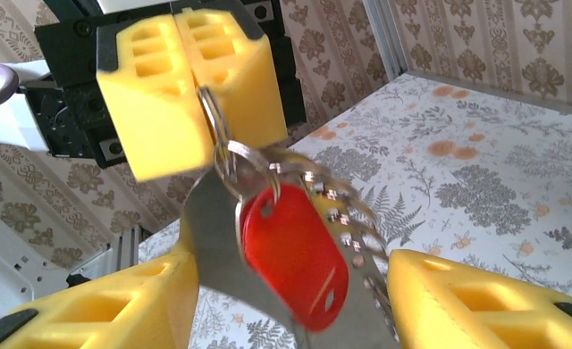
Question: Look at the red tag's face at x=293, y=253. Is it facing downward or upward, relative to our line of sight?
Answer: Down.

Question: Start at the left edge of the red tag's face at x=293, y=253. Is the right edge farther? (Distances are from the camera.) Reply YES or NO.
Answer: YES

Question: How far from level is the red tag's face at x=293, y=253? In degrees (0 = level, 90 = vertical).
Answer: 77 degrees.

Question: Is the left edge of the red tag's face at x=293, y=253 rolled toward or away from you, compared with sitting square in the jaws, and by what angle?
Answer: Toward by 26 degrees.

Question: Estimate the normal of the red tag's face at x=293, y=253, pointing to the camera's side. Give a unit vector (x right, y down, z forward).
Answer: [0.43, 0.10, -0.90]

